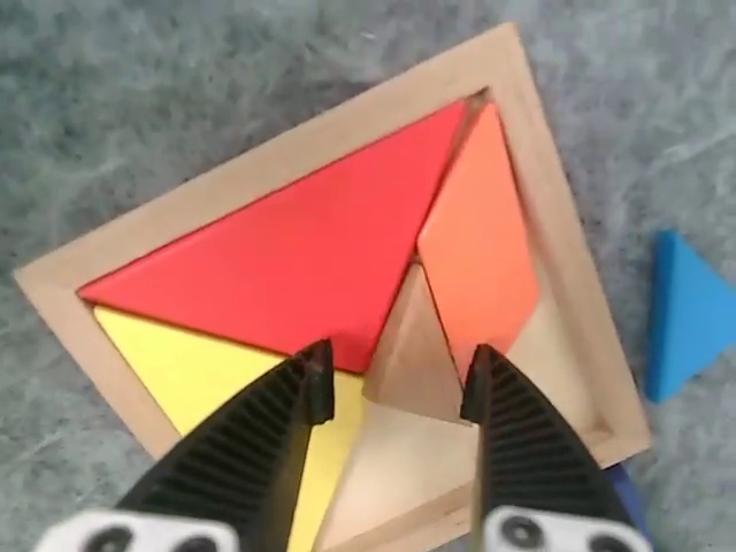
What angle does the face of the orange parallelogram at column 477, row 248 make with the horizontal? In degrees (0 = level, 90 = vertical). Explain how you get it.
Normal (right, down, forward): x=0.14, y=0.24, z=-0.96
Up: x=0.08, y=0.26, z=-0.96
Result: 3°.
